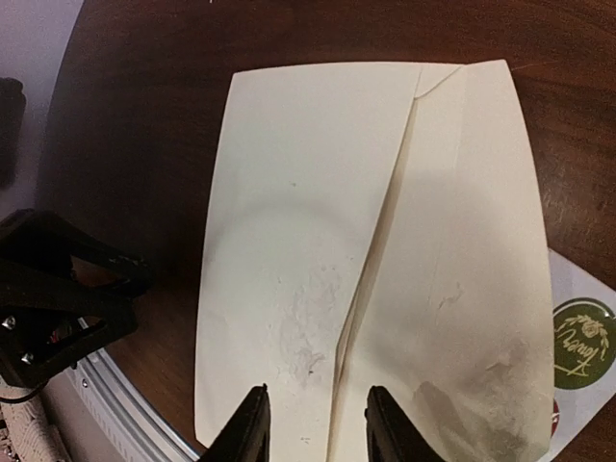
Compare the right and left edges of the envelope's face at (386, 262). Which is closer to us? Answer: the right edge
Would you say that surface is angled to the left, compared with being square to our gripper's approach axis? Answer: yes
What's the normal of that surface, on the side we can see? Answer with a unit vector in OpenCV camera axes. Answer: x=-0.51, y=0.01, z=-0.86
